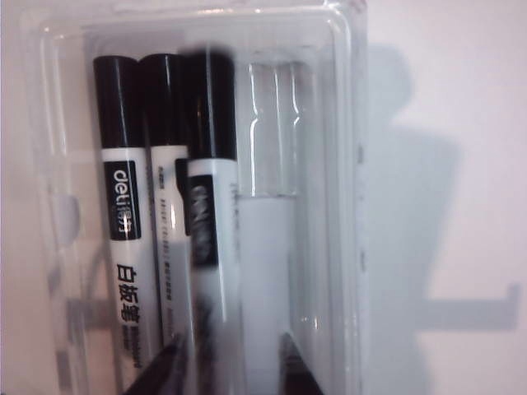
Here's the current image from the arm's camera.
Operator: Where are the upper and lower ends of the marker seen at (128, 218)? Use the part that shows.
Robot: (113, 56) and (144, 384)
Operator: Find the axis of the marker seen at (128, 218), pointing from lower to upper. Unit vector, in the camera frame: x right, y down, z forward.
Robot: [-0.06, -0.99, -0.10]
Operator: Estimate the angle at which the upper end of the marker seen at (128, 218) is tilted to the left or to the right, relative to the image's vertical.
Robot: 5 deg left
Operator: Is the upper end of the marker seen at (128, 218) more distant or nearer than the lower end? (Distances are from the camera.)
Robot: nearer
